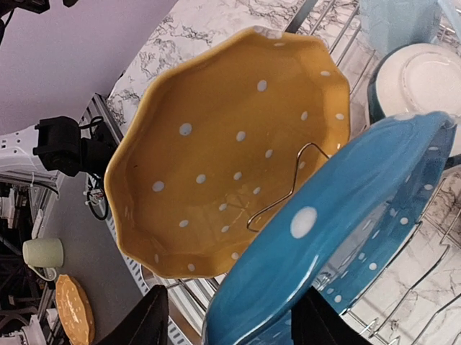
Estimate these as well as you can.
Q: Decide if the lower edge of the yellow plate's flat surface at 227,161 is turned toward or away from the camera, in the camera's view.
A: away from the camera
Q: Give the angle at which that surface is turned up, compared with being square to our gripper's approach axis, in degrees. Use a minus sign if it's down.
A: -9
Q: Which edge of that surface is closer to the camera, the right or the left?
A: the left edge
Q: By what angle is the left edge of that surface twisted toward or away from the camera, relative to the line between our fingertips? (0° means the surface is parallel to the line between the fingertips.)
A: toward the camera by 29°
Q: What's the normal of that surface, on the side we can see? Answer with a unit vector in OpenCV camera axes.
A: x=0.51, y=0.50, z=-0.70
